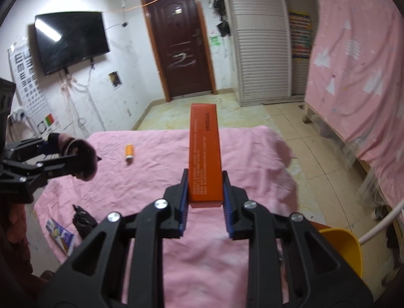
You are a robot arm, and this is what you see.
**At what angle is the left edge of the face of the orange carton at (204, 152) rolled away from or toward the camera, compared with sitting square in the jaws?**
0°

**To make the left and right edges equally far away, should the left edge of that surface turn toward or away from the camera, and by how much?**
Turn it 1° away from the camera

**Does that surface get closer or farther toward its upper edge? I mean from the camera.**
Farther

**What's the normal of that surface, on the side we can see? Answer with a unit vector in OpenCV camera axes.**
(0.00, -0.48, -0.88)

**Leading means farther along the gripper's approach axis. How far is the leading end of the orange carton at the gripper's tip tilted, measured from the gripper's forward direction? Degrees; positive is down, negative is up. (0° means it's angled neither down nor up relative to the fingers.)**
-40

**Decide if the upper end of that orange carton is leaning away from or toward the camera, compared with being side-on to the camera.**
Away

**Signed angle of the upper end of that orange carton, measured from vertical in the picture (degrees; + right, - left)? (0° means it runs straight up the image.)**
-1

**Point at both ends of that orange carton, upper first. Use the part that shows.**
(203, 103) and (206, 207)

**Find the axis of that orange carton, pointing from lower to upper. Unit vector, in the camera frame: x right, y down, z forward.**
(-0.01, -0.87, 0.49)

